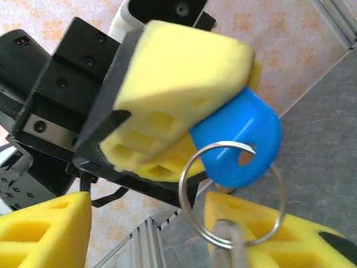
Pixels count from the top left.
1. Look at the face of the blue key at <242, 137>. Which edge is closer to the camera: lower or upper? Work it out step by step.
Normal (right, down, forward): x=-0.77, y=-0.38, z=-0.52
Result: lower
